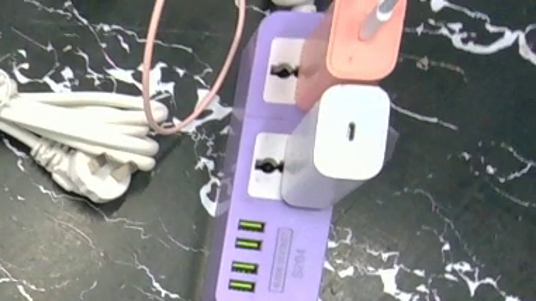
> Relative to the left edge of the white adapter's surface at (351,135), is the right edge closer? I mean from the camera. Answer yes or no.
No
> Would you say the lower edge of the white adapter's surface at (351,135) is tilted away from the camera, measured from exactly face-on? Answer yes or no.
No
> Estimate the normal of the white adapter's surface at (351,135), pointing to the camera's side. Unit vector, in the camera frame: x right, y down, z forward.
x=0.28, y=-0.35, z=-0.89
